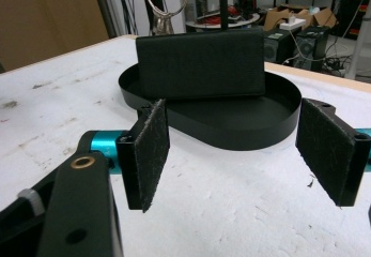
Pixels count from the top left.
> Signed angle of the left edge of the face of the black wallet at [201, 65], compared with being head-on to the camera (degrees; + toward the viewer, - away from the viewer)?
-8
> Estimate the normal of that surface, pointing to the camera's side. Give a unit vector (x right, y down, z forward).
[-0.20, 0.22, -0.95]
